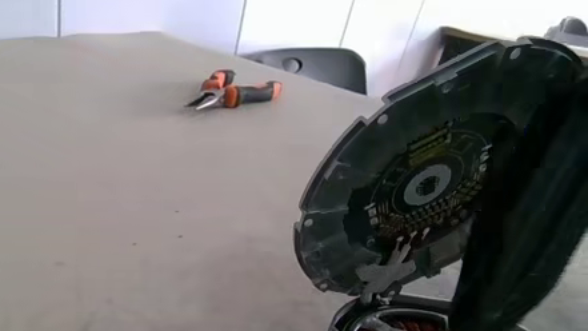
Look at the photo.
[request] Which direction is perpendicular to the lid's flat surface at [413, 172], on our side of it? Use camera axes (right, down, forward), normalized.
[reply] x=0.25, y=0.59, z=-0.77
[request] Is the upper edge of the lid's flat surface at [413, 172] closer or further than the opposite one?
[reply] Closer.
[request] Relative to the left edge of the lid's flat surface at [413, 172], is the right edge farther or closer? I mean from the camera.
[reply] Farther.
